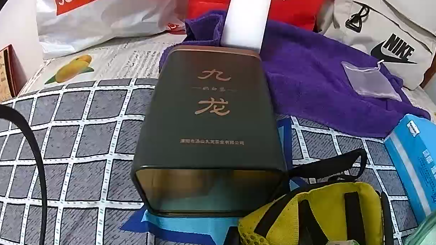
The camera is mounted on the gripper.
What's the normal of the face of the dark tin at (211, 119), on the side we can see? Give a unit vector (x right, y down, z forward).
(0.08, -0.69, -0.72)
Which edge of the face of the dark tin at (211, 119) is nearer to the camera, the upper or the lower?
Lower.
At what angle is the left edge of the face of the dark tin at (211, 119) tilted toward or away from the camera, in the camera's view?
5° toward.
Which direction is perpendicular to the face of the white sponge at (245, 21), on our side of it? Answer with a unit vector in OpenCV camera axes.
(-0.11, 0.11, -0.99)
